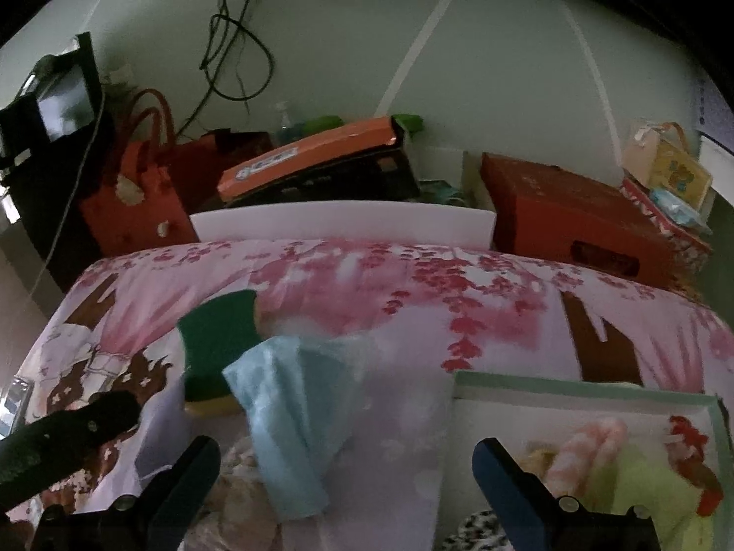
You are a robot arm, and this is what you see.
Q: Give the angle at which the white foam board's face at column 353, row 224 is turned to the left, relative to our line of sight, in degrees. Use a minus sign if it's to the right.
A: 12
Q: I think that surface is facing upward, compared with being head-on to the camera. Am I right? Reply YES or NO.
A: NO
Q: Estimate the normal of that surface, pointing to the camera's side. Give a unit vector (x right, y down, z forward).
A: (-0.17, 0.41, -0.89)
